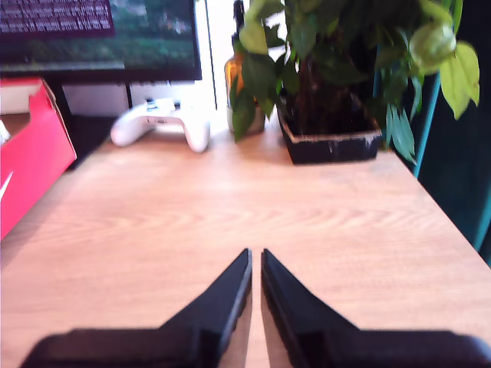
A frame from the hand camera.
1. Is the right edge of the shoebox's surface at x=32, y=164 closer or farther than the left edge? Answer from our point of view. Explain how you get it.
Normal (right, down, forward): x=1.00, y=0.01, z=-0.05
Result: farther
